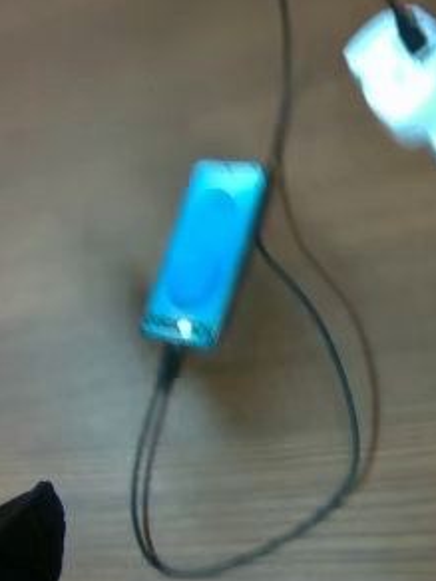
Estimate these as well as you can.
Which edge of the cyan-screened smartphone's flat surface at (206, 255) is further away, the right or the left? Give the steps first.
Normal (right, down, forward): x=-0.56, y=-0.31, z=-0.77
Result: left
